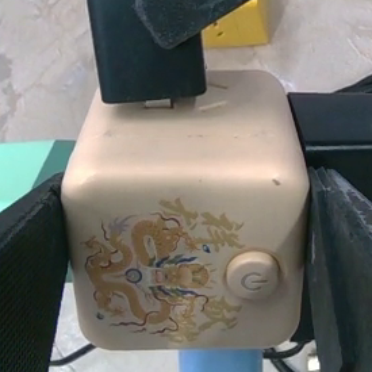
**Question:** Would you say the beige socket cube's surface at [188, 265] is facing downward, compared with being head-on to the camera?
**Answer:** Yep.

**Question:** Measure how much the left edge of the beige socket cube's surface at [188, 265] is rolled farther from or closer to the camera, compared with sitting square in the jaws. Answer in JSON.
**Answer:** {"direction": "closer", "degrees": 3}

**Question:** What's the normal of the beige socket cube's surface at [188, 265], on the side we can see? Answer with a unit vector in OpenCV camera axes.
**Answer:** [0.00, 0.51, -0.86]

